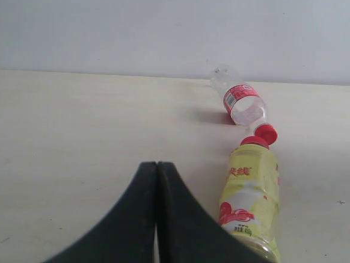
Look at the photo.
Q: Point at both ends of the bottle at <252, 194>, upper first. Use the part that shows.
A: <257, 136> and <247, 257>
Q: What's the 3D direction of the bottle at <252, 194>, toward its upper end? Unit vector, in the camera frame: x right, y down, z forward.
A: [0.28, -0.52, 0.80]
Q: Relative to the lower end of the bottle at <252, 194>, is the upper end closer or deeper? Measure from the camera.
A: deeper
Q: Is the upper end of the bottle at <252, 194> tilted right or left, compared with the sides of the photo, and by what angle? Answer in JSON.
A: {"direction": "right", "degrees": 5}
